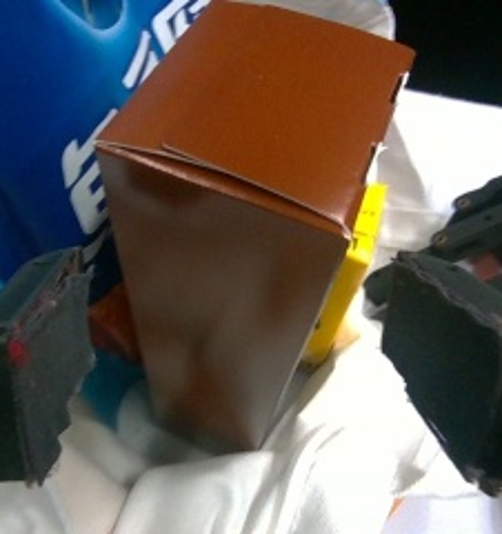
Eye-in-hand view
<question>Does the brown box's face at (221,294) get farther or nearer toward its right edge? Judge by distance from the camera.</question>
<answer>nearer</answer>
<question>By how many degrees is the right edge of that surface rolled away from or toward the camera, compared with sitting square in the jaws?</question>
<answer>25 degrees toward the camera</answer>
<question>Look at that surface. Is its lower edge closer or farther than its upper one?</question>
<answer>farther</answer>
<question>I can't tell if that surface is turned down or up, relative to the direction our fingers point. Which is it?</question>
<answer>down</answer>
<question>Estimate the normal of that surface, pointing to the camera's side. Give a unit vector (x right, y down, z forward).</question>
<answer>x=-0.35, y=0.73, z=-0.58</answer>
